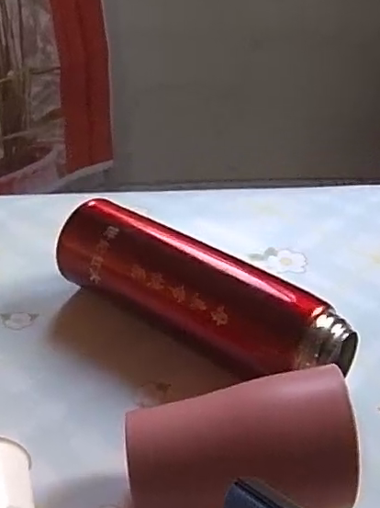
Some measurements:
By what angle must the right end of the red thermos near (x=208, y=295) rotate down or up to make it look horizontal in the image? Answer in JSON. {"turn": "up", "degrees": 26}
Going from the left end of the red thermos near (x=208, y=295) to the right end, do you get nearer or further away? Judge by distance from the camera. nearer
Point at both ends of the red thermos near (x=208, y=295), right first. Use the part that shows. (x=351, y=365) and (x=62, y=227)
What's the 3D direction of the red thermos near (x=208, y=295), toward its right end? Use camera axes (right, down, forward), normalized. [0.79, 0.34, -0.52]
